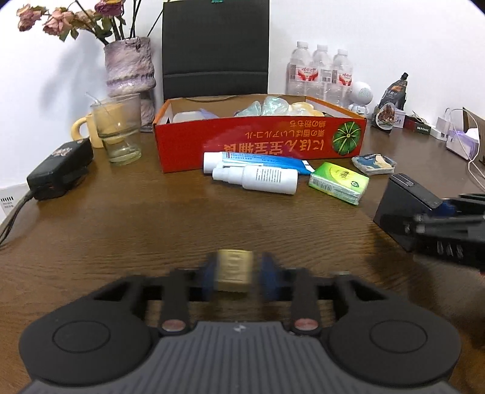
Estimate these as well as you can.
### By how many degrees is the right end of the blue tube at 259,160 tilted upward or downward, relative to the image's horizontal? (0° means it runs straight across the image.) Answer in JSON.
{"direction": "down", "degrees": 4}

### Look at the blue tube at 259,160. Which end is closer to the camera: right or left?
left

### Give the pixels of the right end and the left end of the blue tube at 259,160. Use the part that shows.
314,165 and 204,157

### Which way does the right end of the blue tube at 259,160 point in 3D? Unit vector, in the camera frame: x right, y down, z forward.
[0.97, 0.02, 0.24]

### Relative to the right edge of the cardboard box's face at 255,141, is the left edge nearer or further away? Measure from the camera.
nearer

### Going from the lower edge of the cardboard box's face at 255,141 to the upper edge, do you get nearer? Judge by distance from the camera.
yes

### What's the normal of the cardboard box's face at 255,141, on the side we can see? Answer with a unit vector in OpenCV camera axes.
[0.22, 0.58, -0.78]

